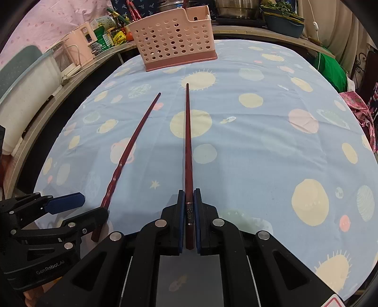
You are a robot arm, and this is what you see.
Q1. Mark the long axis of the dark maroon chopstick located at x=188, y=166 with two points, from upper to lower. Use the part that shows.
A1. x=187, y=83 and x=190, y=249

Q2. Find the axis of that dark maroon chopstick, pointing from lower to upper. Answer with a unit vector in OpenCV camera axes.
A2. x=-0.02, y=-0.81, z=0.58

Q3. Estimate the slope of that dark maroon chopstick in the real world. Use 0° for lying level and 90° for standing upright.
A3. 1°

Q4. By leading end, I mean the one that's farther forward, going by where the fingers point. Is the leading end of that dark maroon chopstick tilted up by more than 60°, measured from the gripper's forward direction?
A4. No

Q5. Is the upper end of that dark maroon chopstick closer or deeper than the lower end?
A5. Deeper

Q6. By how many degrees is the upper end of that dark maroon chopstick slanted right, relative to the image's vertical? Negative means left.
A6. -1

